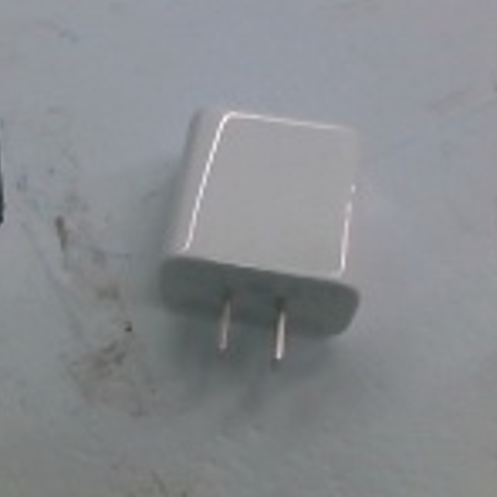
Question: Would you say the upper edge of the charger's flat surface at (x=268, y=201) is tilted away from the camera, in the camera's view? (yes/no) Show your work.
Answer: Normal (right, down, forward): (0.13, -0.53, -0.84)
Result: yes

